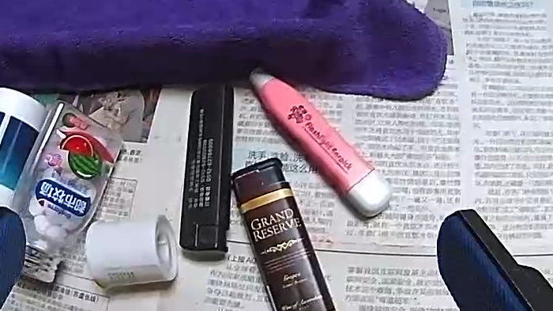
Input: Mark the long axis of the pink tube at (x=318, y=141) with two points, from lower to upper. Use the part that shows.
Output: (x=382, y=211) and (x=254, y=70)
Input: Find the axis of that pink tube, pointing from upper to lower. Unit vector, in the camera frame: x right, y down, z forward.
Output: x=0.60, y=0.71, z=-0.36
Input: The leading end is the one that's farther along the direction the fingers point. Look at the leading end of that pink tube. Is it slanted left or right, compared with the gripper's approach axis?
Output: left
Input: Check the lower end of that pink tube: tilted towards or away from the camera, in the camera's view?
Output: towards the camera
